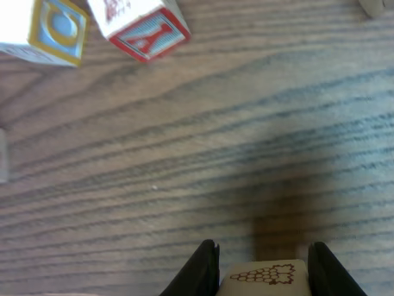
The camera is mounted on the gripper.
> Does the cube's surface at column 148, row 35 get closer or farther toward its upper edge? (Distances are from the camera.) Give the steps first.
Normal (right, down, forward): (0.37, 0.90, -0.22)
Result: Closer.
